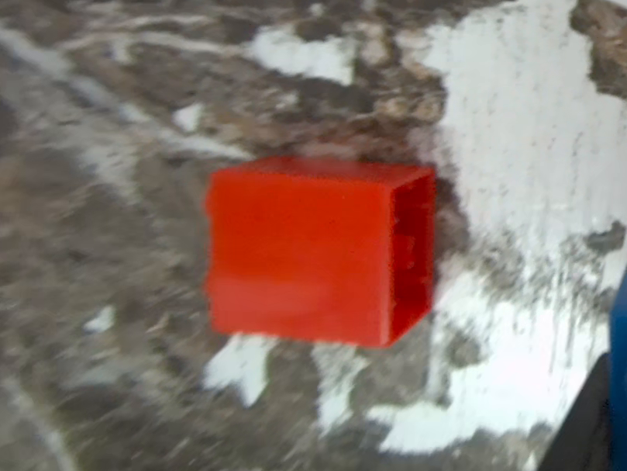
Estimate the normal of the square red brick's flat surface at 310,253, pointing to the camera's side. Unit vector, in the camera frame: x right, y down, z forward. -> (-0.63, 0.26, -0.73)
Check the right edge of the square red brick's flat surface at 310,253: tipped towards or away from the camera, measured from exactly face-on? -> Towards the camera
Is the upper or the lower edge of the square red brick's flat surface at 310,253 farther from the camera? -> The lower edge
